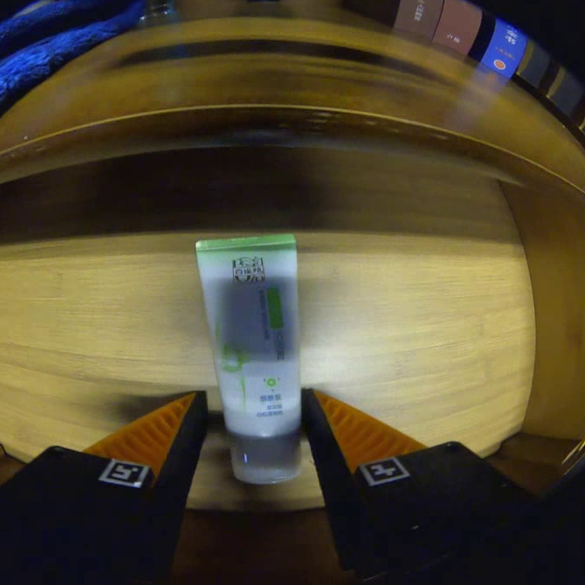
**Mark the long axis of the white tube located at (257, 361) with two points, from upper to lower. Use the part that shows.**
(245, 236) and (271, 484)

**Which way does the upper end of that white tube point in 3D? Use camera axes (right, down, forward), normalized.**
x=-0.08, y=-1.00, z=-0.06

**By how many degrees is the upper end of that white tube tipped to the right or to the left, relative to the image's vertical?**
to the left by 6 degrees

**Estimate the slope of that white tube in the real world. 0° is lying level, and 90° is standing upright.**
9 degrees

